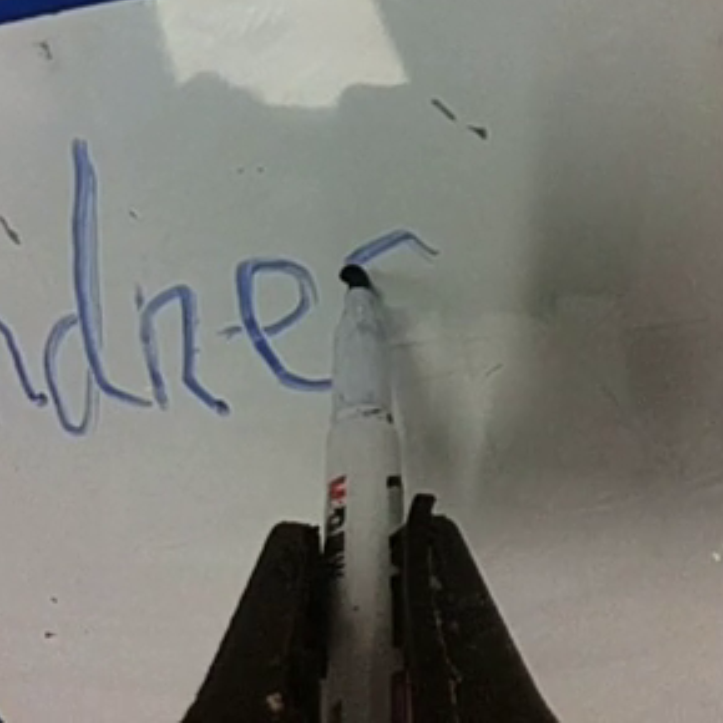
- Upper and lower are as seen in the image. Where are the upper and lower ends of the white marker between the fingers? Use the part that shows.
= x=365, y=265 and x=362, y=722
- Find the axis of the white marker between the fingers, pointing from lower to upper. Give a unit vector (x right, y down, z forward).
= (0.01, -0.48, 0.88)
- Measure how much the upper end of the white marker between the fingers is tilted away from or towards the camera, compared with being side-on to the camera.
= away from the camera by 58 degrees
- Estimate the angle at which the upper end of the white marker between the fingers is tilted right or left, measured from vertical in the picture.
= 0 degrees
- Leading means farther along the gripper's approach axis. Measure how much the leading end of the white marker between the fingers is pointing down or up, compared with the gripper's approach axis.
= down by 14 degrees
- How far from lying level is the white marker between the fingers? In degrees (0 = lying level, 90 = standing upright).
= 34 degrees
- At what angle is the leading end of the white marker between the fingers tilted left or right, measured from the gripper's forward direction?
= right by 1 degree
